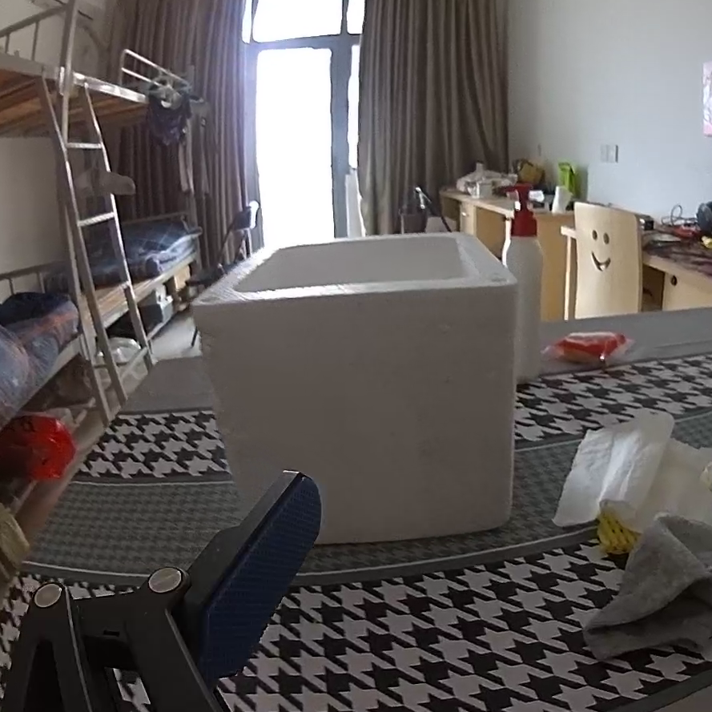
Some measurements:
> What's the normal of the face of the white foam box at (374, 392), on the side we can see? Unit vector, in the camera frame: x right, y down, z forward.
[-0.07, 0.38, -0.92]
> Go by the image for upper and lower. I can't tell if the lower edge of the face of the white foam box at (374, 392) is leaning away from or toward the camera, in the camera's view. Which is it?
away from the camera
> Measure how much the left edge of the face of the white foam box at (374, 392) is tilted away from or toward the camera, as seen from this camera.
away from the camera by 2°
